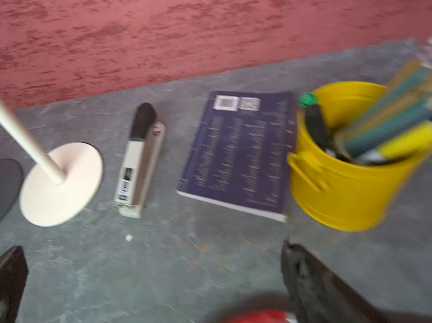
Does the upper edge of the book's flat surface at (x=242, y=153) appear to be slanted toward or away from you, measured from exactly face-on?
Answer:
away
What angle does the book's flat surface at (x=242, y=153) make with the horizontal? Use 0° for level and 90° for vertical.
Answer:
2°
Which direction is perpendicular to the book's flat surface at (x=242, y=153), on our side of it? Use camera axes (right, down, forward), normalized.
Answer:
(-0.12, -0.56, -0.82)
